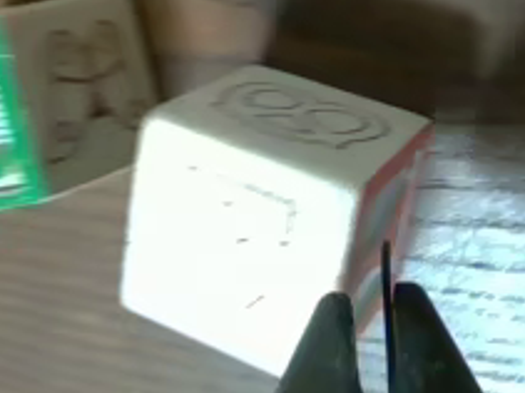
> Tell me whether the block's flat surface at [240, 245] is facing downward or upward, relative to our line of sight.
Down
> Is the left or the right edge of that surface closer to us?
Right
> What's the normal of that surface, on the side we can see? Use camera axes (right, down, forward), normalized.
(-0.43, 0.33, -0.84)
